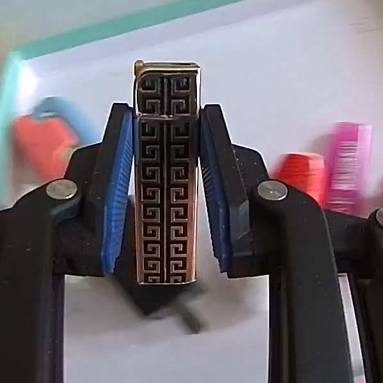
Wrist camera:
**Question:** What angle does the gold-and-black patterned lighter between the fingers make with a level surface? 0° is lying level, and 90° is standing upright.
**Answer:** 39 deg

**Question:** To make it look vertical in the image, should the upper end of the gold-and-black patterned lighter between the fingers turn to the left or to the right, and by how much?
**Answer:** turn it left by 2 deg

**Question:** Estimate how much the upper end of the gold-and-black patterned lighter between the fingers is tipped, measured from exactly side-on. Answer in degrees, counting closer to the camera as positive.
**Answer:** 17

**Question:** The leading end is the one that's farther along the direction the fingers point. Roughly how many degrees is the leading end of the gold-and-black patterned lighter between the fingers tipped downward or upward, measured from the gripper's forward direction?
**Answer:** up by 67 deg

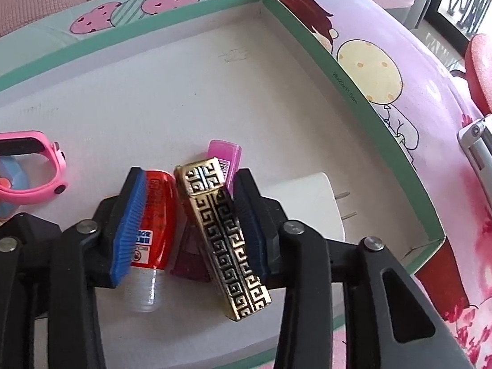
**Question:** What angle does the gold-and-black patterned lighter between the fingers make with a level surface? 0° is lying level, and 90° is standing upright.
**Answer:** 17 deg

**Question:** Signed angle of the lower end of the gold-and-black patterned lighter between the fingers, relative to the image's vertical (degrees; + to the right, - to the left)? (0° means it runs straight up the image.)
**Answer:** 21

